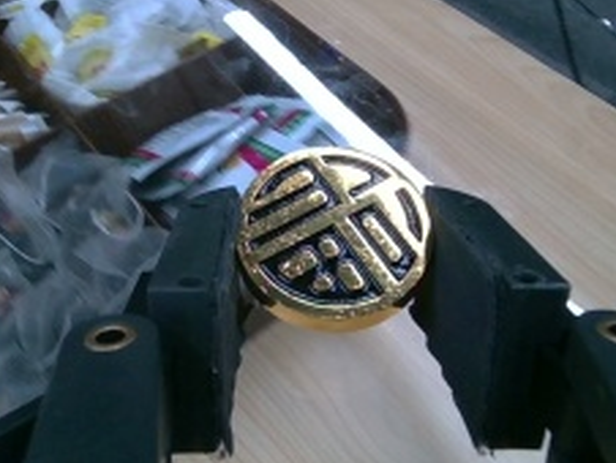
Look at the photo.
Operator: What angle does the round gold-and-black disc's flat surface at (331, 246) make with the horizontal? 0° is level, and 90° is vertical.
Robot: 7 deg
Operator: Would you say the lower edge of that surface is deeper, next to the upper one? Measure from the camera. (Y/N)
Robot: N
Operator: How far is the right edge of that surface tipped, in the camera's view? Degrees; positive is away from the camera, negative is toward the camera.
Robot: -1
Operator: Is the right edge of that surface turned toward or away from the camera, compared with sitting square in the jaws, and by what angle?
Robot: 6 deg toward
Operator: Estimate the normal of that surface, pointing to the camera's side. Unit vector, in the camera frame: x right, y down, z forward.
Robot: x=-0.05, y=-0.48, z=-0.88
